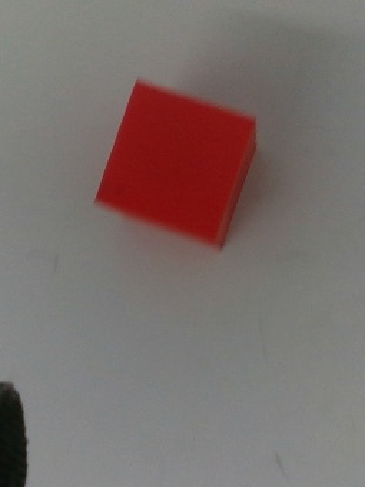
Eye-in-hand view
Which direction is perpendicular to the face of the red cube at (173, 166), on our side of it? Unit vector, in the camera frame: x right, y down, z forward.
[-0.13, -0.08, -0.99]
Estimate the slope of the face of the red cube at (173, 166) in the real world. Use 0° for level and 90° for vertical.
2°
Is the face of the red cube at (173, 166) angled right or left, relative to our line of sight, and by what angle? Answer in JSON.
{"direction": "left", "degrees": 8}
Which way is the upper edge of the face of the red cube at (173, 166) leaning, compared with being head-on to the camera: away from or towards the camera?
away
